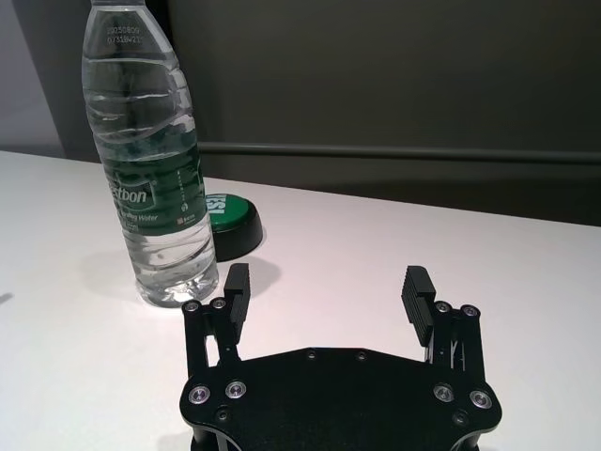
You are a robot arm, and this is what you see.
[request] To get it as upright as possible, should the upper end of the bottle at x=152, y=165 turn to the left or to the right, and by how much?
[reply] 0 degrees
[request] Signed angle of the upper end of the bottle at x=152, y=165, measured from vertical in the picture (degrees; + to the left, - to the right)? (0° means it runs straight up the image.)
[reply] 12
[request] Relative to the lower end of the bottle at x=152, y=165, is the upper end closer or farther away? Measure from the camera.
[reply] closer
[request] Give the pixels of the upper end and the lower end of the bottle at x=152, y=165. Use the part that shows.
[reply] x=116, y=0 and x=183, y=304
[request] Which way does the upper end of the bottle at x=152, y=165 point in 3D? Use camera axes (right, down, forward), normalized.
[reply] [-0.02, -0.88, -0.47]
